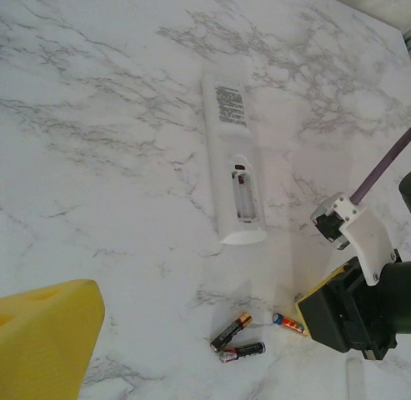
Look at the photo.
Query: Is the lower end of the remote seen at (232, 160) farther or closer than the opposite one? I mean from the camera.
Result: Closer.
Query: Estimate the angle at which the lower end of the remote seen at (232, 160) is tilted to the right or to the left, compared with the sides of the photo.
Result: 9 degrees right.
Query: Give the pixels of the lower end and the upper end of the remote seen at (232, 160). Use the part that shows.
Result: (245, 245) and (218, 70)
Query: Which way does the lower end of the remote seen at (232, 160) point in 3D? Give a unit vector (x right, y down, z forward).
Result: x=0.12, y=0.95, z=-0.28
